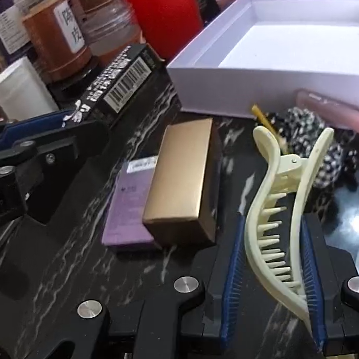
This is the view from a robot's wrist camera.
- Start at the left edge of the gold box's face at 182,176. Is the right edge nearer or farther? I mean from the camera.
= Nearer.
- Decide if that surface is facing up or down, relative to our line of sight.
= Up.
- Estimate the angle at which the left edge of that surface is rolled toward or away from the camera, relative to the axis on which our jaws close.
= Away by 11 deg.
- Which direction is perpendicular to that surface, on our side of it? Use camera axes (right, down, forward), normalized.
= x=-0.39, y=-0.61, z=-0.69
